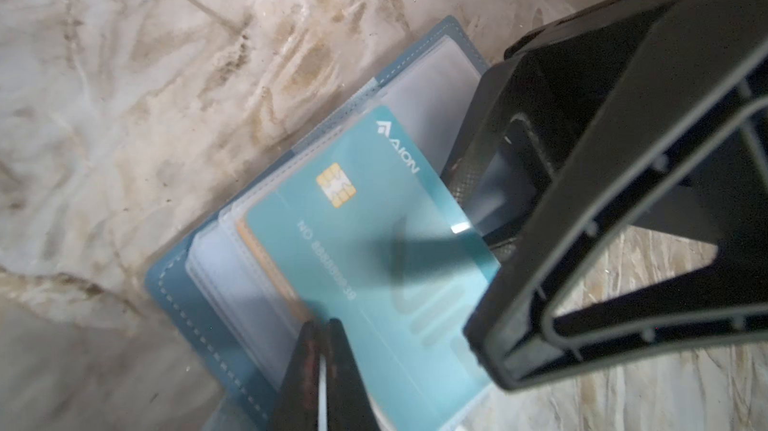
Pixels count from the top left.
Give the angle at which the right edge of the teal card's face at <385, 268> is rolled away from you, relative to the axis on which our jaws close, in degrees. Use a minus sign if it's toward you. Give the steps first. Normal (right, down, forward): x=0.26, y=0.08, z=-0.96
Line between the fingertips: x=0.98, y=-0.02, z=0.20
Result: 3
